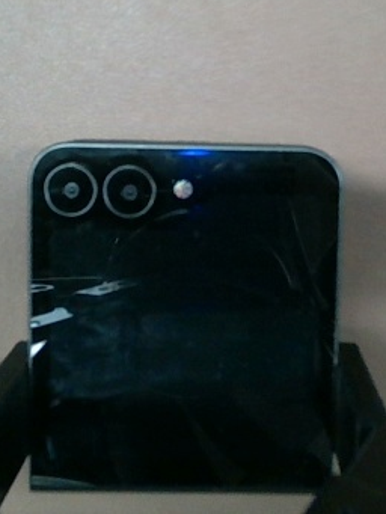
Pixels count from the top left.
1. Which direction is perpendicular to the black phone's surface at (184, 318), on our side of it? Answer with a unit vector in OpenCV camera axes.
[0.01, 0.18, -0.98]
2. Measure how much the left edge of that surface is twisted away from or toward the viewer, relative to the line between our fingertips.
Toward by 4 degrees
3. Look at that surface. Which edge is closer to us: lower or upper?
Upper
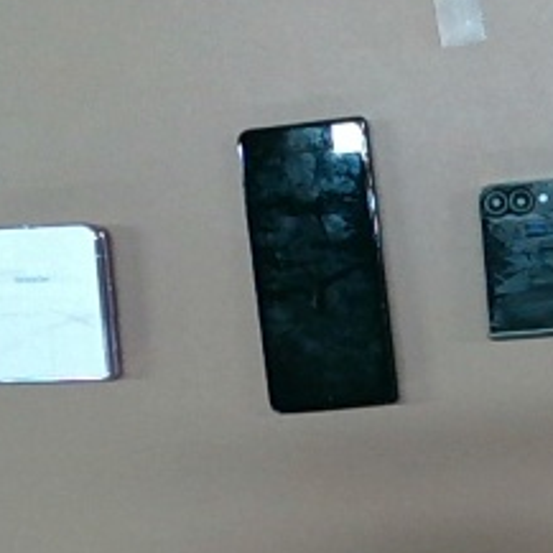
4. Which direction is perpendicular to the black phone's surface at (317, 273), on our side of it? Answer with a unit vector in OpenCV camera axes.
[-0.26, 0.09, -0.96]
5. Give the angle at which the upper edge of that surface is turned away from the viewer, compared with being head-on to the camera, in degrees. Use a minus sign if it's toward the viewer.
-5
